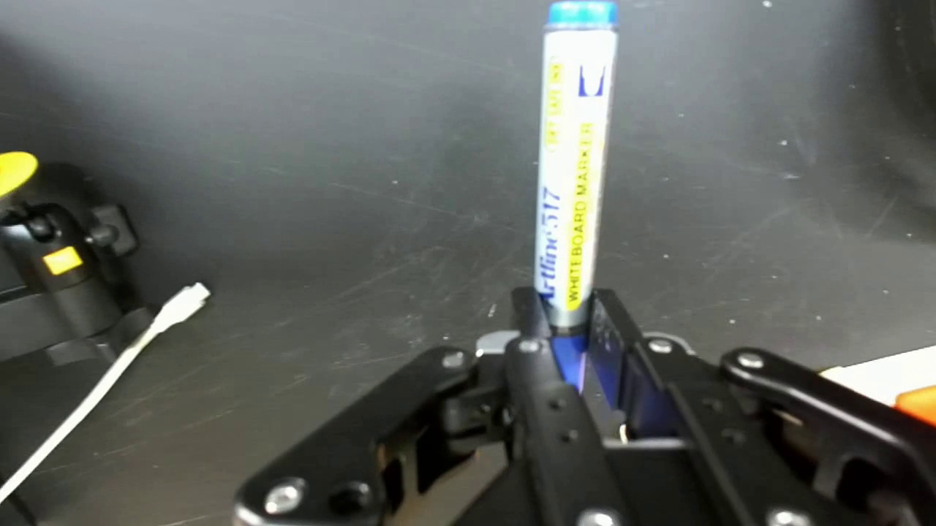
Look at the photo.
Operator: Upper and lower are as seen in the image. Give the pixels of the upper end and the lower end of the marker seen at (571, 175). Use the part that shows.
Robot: (579, 0) and (564, 333)
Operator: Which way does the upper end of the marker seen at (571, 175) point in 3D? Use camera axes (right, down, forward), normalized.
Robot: [-0.03, -0.92, -0.39]
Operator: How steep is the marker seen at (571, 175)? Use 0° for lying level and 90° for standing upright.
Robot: 3 deg
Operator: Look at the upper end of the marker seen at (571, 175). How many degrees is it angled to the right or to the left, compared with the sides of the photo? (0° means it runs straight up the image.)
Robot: right by 3 deg
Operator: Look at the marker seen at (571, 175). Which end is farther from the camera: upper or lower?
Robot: lower
